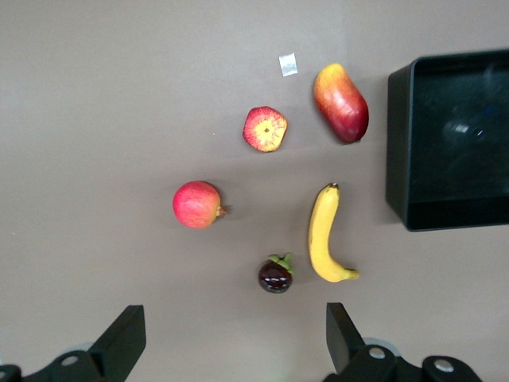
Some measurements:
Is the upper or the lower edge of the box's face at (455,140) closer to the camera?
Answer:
upper
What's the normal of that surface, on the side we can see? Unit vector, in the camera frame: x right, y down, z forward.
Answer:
[-0.03, 0.27, -0.96]
